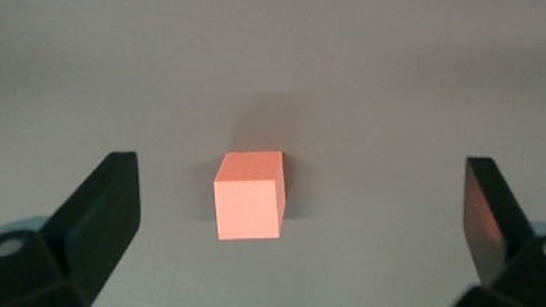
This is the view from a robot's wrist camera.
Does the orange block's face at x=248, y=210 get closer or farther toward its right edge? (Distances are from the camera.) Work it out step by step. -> Normal (right, down, forward): (-0.09, 0.47, -0.88)
Result: Closer.
